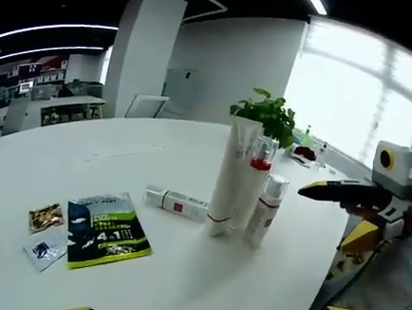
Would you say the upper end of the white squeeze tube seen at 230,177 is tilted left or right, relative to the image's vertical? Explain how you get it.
Ends: upper 247,118; lower 212,236
Result: right
